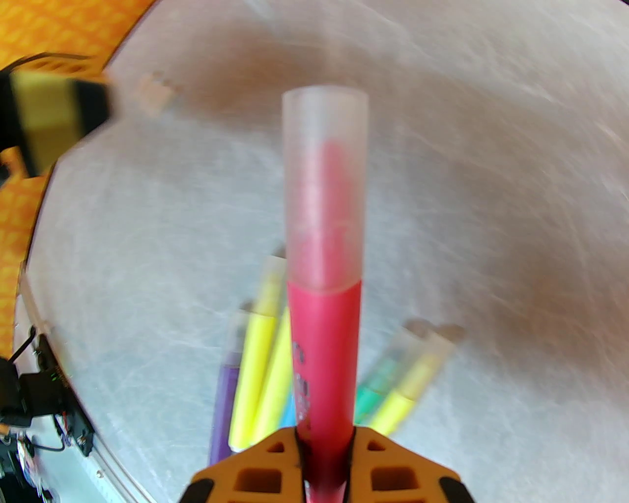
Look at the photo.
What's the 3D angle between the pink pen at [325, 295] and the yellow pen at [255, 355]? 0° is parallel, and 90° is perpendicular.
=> 23°.
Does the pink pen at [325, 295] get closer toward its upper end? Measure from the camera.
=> Yep.
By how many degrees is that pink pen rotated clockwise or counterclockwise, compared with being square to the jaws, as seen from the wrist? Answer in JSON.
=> {"direction": "counterclockwise", "degrees": 1}
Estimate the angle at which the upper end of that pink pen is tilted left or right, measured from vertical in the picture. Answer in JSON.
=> {"direction": "left", "degrees": 1}
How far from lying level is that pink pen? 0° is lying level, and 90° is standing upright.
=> 19°.
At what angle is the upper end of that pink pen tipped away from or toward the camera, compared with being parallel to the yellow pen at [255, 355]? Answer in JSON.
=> {"direction": "toward", "degrees": 19}
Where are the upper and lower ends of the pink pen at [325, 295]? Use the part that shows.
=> [322, 86] and [327, 502]
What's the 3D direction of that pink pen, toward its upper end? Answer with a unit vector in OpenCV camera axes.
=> [-0.02, -0.98, -0.19]
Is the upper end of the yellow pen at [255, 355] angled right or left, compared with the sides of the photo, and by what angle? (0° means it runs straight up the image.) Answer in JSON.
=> {"direction": "right", "degrees": 12}
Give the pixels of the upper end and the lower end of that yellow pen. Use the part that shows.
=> [278, 257] and [236, 451]
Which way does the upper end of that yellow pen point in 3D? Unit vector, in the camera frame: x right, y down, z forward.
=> [0.23, -0.96, 0.13]
